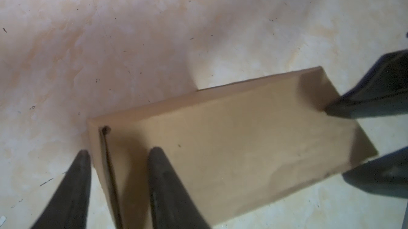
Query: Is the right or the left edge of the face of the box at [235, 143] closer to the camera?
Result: The left edge.
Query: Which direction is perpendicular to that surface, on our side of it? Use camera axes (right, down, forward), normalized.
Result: (0.51, -0.08, -0.86)
